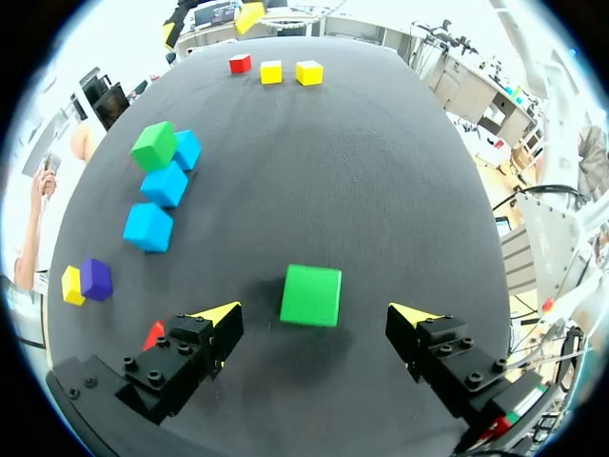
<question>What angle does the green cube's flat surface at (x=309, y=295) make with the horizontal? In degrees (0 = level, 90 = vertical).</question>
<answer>1 deg</answer>
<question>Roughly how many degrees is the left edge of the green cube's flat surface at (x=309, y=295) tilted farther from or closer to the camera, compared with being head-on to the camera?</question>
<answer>closer by 1 deg</answer>
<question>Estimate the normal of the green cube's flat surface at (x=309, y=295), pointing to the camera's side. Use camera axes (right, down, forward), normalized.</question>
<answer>x=0.00, y=-0.40, z=-0.92</answer>
